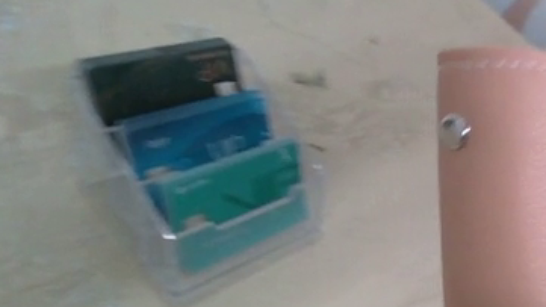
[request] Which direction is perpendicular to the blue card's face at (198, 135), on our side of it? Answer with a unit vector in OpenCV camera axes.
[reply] [0.54, -0.03, -0.84]
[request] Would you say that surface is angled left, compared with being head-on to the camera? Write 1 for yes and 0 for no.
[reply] 0
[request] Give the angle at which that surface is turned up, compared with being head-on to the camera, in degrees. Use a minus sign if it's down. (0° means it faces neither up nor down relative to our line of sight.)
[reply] 3
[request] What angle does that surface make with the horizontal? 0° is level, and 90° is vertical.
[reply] 41 deg
